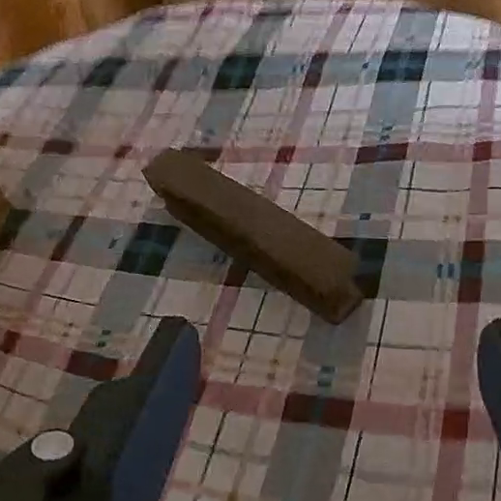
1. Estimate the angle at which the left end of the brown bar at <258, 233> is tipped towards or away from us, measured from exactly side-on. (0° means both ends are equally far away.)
38 degrees away from us.
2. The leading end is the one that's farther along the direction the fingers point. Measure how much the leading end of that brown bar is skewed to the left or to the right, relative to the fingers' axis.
50 degrees to the left.
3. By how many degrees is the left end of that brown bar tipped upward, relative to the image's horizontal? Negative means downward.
35
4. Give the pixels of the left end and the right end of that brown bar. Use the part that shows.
<150, 157> and <367, 306>
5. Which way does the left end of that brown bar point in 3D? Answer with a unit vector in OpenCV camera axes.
(-0.66, -0.47, 0.58)
